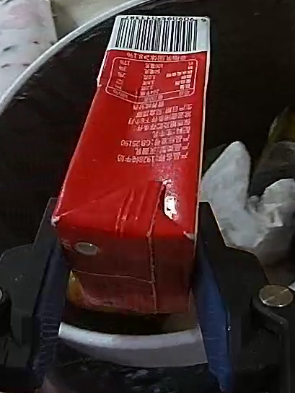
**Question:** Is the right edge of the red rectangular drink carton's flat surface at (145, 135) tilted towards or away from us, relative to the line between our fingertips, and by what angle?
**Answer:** Towards by 4 degrees.

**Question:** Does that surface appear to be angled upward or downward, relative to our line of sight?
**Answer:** Up.

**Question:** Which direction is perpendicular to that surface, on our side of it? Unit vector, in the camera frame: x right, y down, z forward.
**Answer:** [-0.03, -0.58, -0.81]

